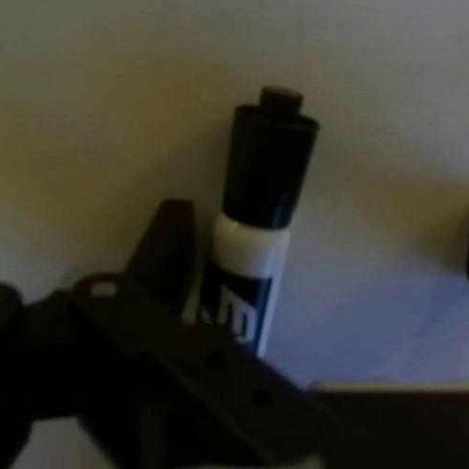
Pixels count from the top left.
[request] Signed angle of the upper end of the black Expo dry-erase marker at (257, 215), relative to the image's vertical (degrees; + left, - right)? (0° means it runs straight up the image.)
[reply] -13
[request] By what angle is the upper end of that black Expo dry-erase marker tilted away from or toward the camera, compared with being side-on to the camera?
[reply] toward by 21 degrees
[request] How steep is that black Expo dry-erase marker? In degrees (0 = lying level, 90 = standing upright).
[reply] 0 degrees
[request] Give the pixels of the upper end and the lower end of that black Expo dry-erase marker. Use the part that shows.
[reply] (287, 88) and (226, 347)
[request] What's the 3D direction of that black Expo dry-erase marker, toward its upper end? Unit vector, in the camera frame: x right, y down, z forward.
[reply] [0.21, -0.90, -0.37]
